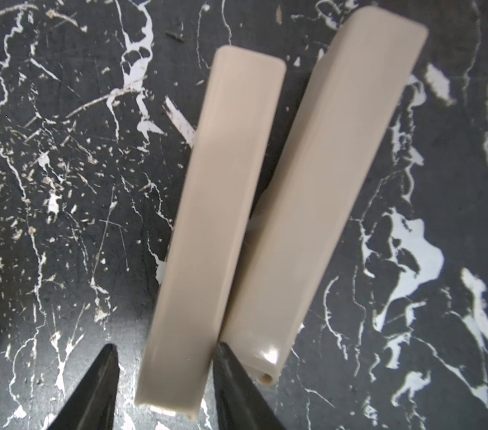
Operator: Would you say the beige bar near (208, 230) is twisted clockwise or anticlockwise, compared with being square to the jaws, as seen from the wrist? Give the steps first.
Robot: Ends: upper (251, 49); lower (165, 415)
Axis, lower to upper (right, down, forward): x=0.24, y=-0.97, z=0.04
Fingers: x=-0.26, y=-0.44, z=0.86
Result: Clockwise
